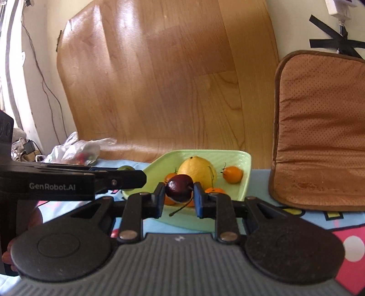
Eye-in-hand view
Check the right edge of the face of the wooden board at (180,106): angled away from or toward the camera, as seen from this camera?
toward
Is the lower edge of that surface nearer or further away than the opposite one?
further away
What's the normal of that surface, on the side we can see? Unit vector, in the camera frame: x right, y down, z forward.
x=-0.43, y=0.47, z=-0.77
